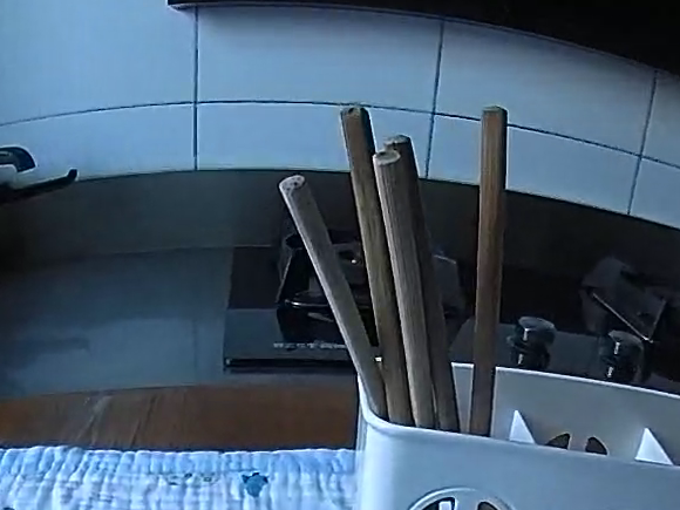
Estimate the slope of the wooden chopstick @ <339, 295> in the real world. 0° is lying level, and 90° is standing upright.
62°.
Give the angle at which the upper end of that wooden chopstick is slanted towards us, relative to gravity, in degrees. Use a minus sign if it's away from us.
21
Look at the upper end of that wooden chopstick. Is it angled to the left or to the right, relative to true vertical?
Left.
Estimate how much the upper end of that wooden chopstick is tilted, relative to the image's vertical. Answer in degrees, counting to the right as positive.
-21
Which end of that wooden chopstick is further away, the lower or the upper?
Lower.
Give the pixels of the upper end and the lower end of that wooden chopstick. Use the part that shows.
<290, 176> and <384, 417>
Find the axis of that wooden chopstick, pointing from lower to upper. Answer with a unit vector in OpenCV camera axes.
(-0.28, -0.80, -0.53)
